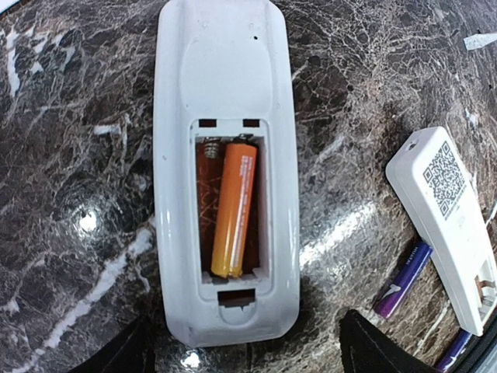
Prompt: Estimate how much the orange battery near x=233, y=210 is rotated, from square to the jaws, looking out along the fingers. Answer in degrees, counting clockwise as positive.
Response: 8

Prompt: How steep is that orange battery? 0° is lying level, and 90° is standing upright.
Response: 0°

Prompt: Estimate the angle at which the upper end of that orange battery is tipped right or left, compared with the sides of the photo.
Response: 6° right

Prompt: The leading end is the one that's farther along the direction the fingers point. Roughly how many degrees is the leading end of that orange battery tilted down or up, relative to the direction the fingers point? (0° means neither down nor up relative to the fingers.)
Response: 65° up

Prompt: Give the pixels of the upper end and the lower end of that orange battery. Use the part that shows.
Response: x=240, y=143 and x=227, y=277

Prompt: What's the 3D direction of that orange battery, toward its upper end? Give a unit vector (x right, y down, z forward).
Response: x=0.10, y=-0.99, z=0.02

